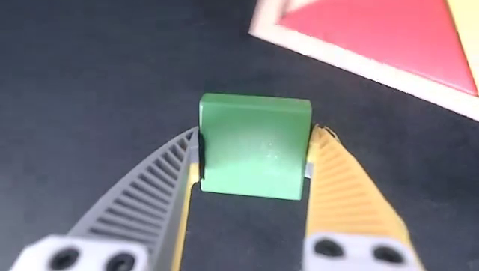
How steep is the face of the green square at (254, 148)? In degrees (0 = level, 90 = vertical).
10°
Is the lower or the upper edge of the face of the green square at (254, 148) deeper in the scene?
lower
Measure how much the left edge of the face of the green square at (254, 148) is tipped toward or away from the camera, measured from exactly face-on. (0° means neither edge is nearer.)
away by 6°
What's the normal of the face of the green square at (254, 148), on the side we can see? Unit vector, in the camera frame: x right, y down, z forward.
[-0.13, 0.45, -0.88]
